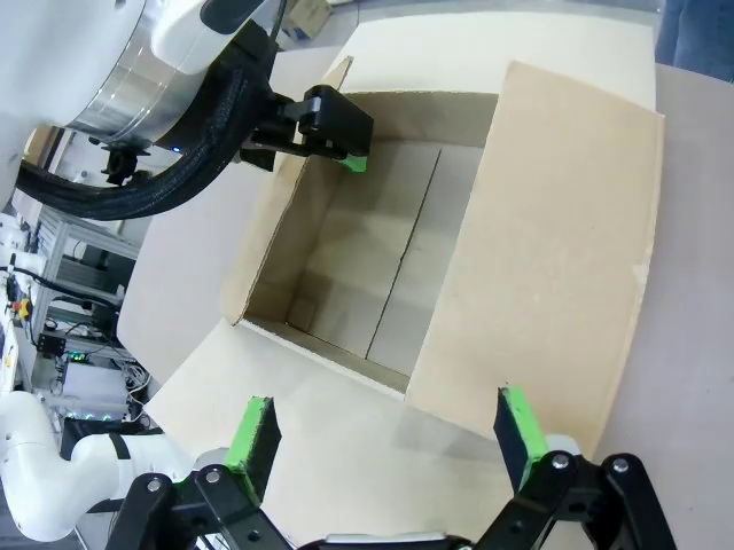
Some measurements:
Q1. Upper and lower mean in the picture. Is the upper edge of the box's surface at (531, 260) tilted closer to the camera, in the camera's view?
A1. no

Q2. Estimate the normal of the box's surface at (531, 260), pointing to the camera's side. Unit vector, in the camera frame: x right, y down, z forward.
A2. (-0.19, -0.15, -0.97)

